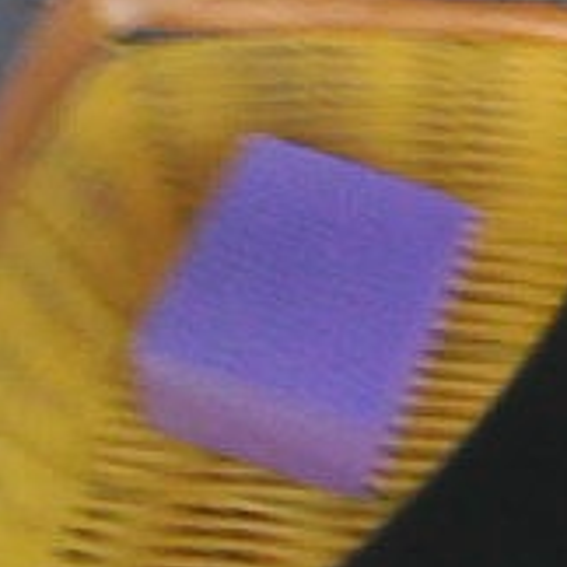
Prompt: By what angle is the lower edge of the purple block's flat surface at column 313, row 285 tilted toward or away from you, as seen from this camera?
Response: Toward by 23 degrees.

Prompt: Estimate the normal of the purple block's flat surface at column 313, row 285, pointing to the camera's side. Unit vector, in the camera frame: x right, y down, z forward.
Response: x=-0.01, y=-0.39, z=-0.92

